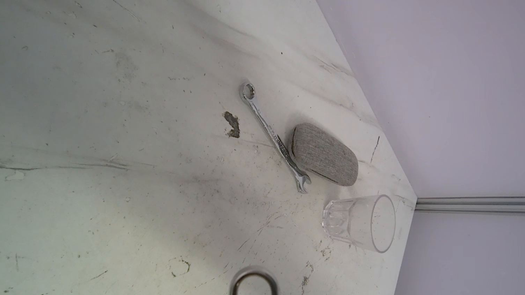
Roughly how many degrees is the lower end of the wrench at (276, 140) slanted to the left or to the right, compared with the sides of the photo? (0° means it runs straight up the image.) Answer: 33 degrees right
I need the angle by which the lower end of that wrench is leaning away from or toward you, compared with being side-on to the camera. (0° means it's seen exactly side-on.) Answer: 21 degrees away
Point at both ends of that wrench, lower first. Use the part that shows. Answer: (309, 191) and (240, 85)
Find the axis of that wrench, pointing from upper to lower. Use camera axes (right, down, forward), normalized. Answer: (0.57, 0.75, 0.33)
